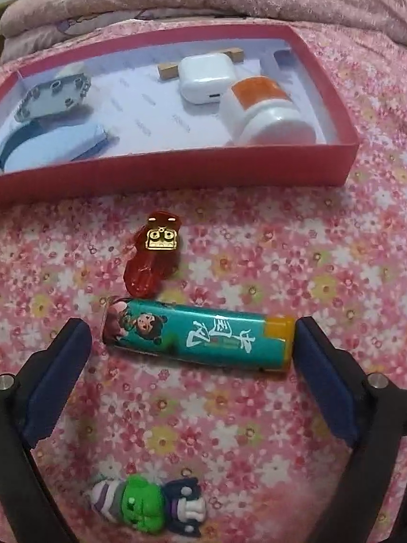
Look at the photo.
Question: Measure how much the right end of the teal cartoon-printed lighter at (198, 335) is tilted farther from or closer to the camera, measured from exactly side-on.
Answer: 7° closer to the camera

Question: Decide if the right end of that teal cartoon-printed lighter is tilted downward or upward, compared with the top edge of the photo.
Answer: Downward

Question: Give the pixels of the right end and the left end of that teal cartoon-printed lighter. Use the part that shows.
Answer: (292, 347) and (104, 318)

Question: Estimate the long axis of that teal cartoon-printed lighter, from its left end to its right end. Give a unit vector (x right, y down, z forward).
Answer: x=0.99, y=0.13, z=-0.12

